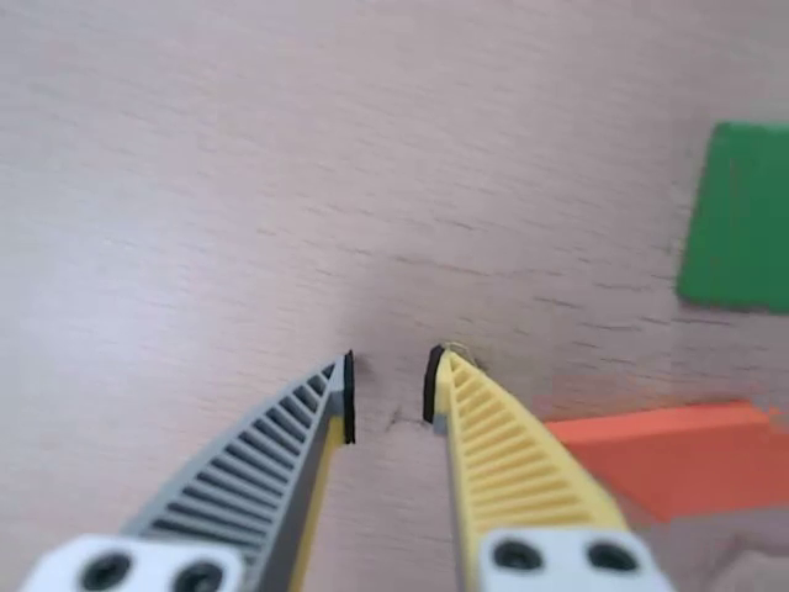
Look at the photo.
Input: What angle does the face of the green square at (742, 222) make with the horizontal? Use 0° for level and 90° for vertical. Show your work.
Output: Normal (right, down, forward): x=-0.08, y=0.36, z=-0.93
Up: x=0.02, y=0.36, z=-0.93
Result: 6 degrees.
